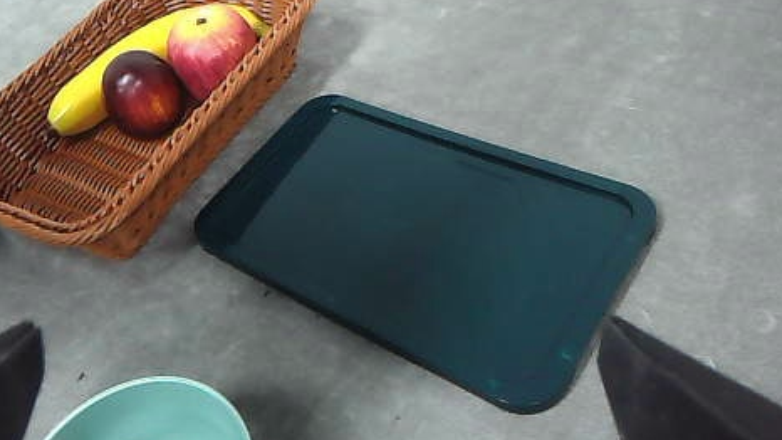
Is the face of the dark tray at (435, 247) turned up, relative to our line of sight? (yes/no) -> Yes.
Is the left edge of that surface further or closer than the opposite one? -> Further.
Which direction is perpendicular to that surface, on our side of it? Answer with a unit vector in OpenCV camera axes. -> x=-0.15, y=-0.65, z=-0.75
